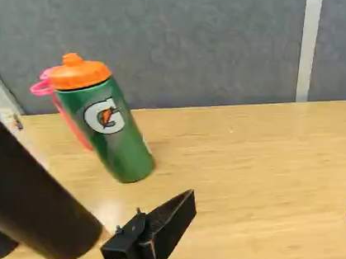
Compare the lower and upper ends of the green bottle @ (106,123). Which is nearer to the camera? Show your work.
Ends: upper (71,52); lower (137,180)
Axis, lower to upper (right, down, forward): (-0.22, -0.84, -0.50)
Result: The upper end.

